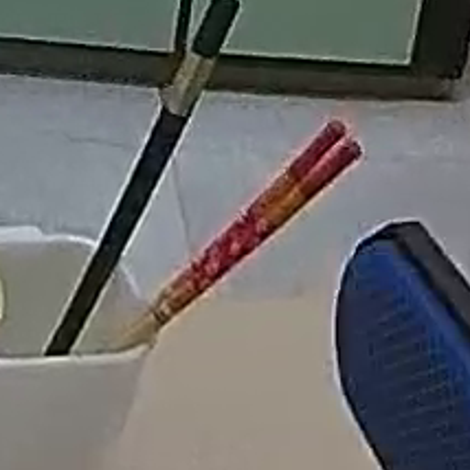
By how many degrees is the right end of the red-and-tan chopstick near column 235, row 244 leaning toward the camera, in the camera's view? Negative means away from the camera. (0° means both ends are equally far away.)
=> 33
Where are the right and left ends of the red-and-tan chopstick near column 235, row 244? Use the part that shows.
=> column 351, row 133 and column 115, row 350
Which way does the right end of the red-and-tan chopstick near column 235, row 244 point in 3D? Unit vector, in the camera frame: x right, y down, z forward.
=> [0.63, -0.58, -0.53]
